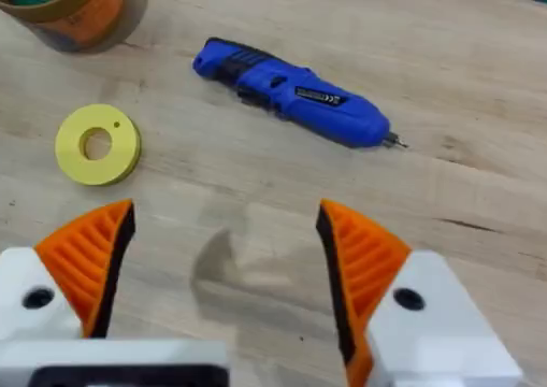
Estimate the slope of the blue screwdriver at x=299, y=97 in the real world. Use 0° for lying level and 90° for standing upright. 2°
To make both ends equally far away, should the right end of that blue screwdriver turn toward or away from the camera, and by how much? Turn it away from the camera by 5°
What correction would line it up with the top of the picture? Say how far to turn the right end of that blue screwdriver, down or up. Turn it up by 26°
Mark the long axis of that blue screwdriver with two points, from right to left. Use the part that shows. x=405, y=148 and x=199, y=49
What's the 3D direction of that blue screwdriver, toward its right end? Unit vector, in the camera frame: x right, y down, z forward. (0.88, 0.48, -0.03)
